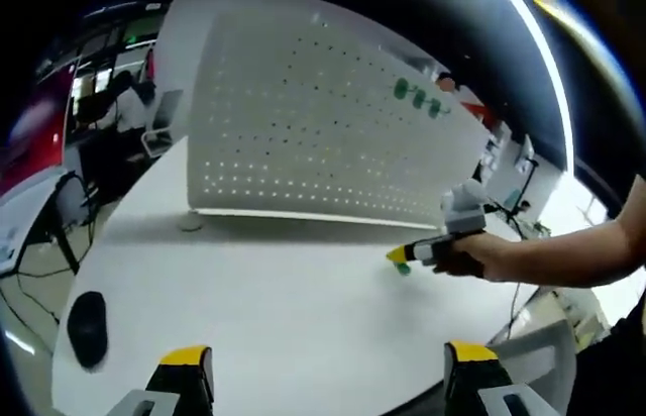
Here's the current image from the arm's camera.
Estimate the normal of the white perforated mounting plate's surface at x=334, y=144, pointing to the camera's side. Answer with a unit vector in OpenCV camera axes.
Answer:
x=0.30, y=0.52, z=-0.80
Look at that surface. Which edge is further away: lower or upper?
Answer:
lower
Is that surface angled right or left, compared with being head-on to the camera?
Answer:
right
